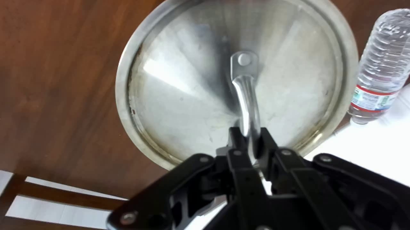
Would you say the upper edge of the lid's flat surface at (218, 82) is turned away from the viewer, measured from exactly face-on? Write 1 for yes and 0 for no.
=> 0
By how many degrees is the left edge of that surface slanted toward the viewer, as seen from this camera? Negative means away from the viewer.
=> 5
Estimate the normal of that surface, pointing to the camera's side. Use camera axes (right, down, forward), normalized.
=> (0.03, 0.57, -0.82)
